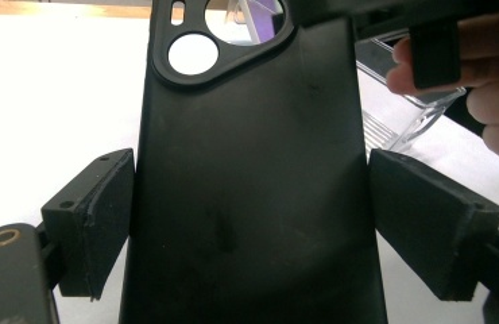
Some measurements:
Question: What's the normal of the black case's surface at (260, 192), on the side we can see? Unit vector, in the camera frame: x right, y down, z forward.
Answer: [0.06, -0.24, -0.97]

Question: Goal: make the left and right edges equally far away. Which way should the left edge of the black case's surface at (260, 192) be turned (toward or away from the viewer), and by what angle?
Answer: turn it 5 deg away from the viewer

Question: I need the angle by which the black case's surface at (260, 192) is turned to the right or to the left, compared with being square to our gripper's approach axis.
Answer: 3 deg to the left

